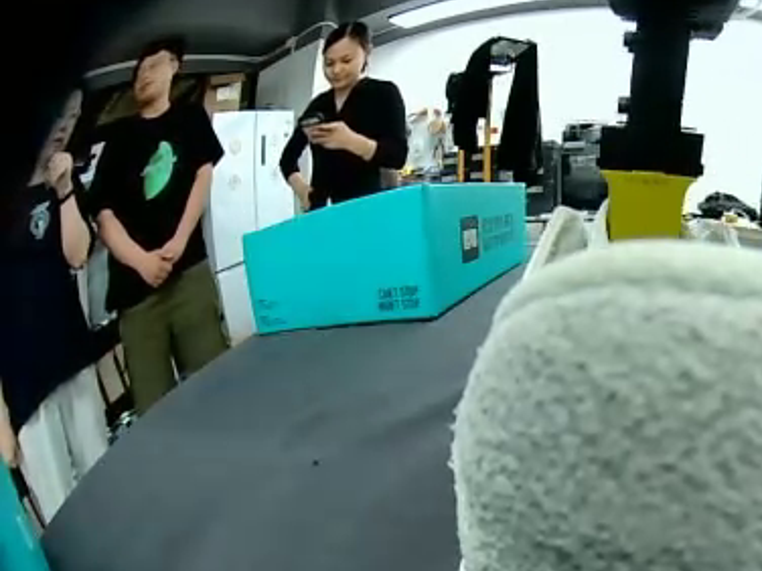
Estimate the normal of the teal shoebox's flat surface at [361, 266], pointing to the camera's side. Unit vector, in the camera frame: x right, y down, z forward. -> x=-0.55, y=0.23, z=-0.80
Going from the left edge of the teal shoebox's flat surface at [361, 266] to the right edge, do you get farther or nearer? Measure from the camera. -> Nearer
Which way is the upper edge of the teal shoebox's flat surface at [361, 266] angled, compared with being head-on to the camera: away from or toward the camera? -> Toward
